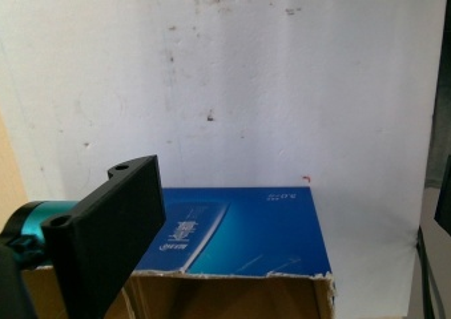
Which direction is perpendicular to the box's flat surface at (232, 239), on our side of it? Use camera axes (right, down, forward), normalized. (-0.05, -0.96, -0.28)
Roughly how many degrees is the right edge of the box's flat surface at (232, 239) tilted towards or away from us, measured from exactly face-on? 7 deg towards us.
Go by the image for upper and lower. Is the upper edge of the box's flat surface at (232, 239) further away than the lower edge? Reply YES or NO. YES
